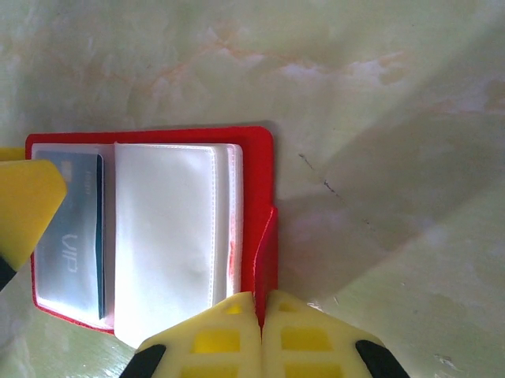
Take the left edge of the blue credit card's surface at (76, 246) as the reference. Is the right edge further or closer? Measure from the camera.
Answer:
Closer.
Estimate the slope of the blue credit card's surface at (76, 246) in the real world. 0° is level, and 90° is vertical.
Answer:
4 deg.
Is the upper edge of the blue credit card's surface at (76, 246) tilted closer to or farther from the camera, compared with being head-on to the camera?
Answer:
Closer.
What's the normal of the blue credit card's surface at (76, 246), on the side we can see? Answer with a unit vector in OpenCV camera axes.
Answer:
x=-0.43, y=0.09, z=-0.90
